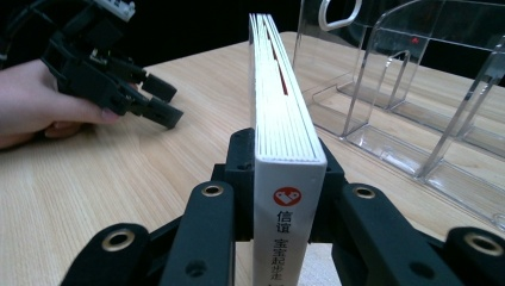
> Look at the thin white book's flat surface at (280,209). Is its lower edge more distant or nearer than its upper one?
more distant
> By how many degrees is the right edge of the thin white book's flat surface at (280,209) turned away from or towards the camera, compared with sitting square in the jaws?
0°
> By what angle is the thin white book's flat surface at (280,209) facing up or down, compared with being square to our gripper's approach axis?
down by 12°
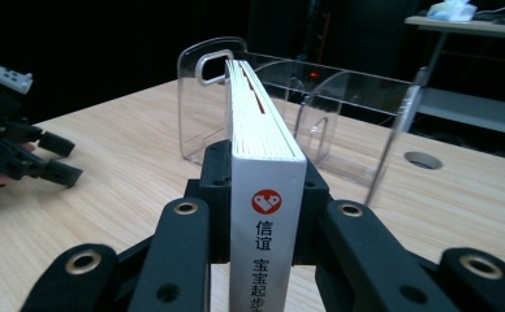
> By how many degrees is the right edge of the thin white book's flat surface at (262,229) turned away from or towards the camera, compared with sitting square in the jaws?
0°
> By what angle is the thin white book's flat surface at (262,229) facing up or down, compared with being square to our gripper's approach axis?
down by 3°
